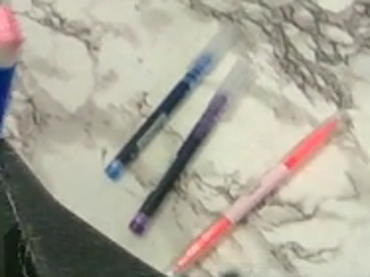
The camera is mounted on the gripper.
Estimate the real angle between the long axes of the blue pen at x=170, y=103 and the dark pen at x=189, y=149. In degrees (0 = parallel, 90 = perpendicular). 6°
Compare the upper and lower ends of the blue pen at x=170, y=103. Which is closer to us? lower
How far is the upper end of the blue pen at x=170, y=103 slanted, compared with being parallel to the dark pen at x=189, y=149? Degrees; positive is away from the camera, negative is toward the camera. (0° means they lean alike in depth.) -3
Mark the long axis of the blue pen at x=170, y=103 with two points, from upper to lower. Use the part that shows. x=234, y=28 and x=108, y=176
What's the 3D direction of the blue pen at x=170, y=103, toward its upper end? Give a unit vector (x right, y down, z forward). [0.59, -0.73, 0.35]
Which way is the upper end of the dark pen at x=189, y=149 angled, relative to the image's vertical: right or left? right
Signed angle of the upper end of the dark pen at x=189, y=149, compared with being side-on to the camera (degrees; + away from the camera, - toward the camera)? 23
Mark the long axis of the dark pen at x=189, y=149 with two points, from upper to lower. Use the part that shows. x=246, y=64 and x=133, y=232
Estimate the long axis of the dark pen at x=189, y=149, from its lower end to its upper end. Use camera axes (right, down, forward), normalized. [0.51, -0.77, 0.39]
